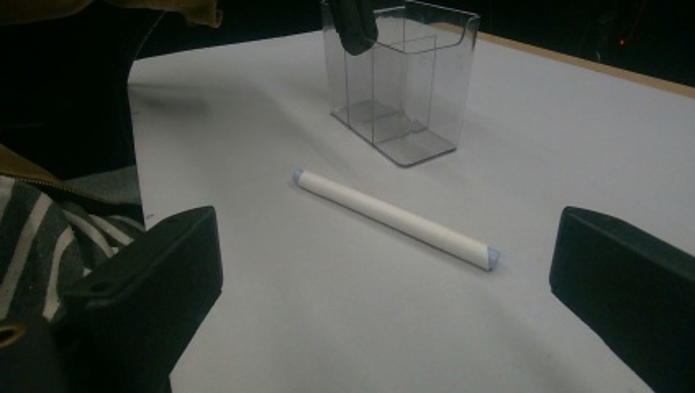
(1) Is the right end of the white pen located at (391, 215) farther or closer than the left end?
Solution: Closer.
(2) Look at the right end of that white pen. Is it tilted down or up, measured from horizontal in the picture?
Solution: Down.
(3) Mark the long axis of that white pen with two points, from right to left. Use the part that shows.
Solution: (497, 261) and (293, 173)
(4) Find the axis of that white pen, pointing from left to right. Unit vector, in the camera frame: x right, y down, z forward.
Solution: x=0.80, y=0.35, z=-0.49
